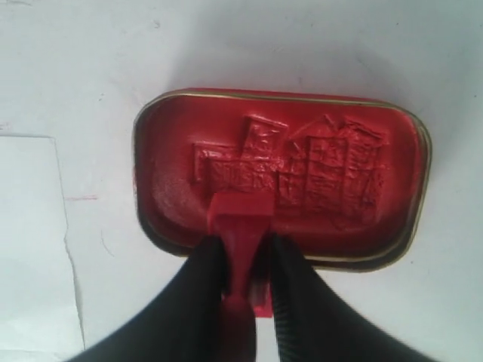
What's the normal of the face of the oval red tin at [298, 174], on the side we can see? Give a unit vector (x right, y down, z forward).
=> (-0.07, 0.32, -0.94)
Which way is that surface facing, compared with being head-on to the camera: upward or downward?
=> Down.
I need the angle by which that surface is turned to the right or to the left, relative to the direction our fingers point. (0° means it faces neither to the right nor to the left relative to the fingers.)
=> Left by 4 deg.
